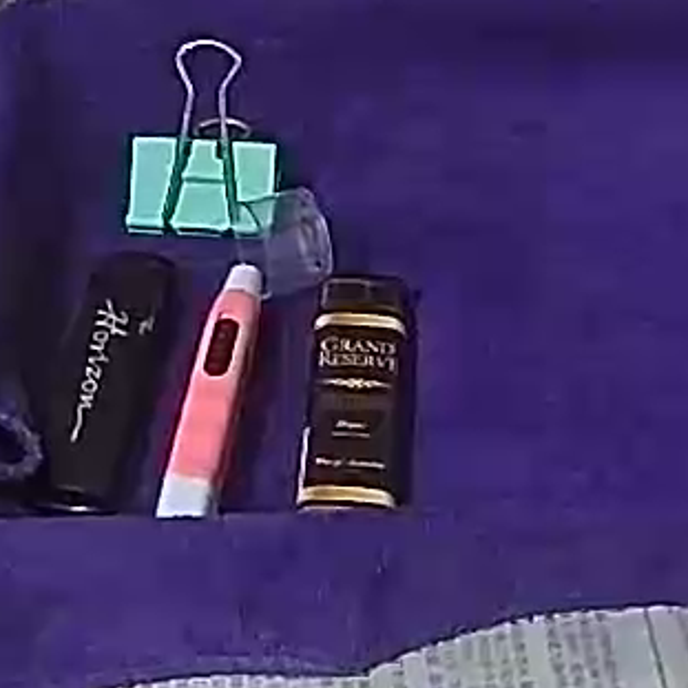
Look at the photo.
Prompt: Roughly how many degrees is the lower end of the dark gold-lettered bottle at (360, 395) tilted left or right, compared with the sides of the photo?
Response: 4° left

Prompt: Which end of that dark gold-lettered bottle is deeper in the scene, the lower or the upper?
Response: Upper

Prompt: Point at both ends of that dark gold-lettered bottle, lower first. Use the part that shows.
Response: (351, 514) and (368, 276)

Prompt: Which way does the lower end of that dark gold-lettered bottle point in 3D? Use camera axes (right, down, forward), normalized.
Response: (-0.06, 0.74, -0.67)

